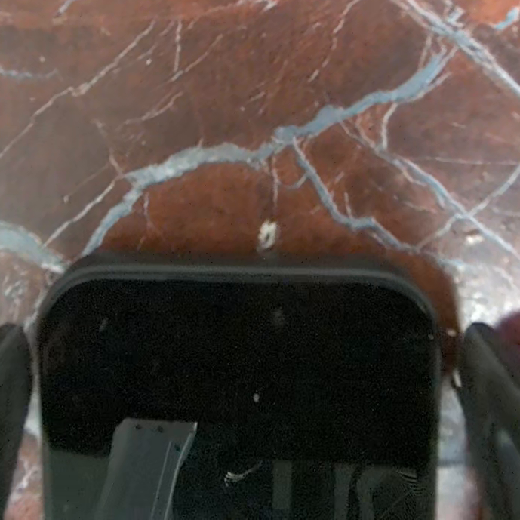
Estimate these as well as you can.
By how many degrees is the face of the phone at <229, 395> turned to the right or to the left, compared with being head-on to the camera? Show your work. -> Normal (right, down, forward): x=-0.02, y=0.38, z=-0.93
Result: Left by 5°.
